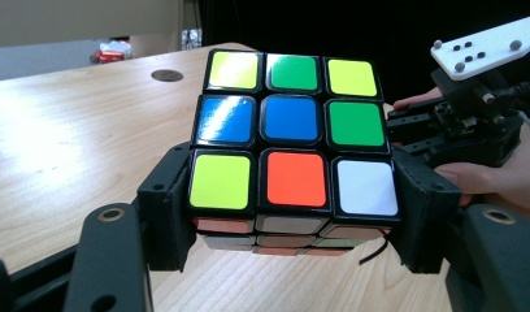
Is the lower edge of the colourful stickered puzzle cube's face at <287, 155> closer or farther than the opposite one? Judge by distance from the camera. closer
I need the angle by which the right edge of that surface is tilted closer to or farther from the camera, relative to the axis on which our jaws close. 0 deg
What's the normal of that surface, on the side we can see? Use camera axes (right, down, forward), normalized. [0.03, -0.41, -0.91]
